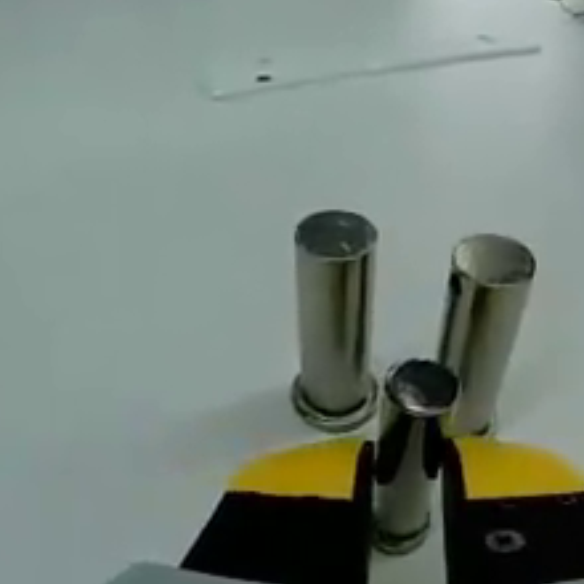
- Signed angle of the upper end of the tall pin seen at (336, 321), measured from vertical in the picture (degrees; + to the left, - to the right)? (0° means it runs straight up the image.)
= 0
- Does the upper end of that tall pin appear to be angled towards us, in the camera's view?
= Yes
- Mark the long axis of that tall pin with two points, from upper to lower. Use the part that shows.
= (337, 211) and (337, 431)
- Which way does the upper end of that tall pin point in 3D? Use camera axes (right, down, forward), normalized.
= [-0.04, -0.75, -0.66]
